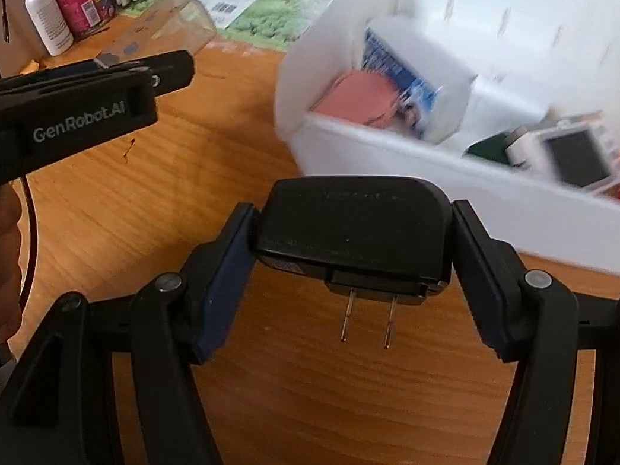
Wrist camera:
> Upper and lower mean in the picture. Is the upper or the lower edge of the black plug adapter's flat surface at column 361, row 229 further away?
the upper edge
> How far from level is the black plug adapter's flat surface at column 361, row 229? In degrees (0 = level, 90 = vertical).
4°
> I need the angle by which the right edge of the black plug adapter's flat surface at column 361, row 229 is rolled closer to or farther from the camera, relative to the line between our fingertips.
closer to the camera by 2°
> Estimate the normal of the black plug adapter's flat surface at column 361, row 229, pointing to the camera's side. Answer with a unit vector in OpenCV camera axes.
x=-0.12, y=-0.45, z=-0.89
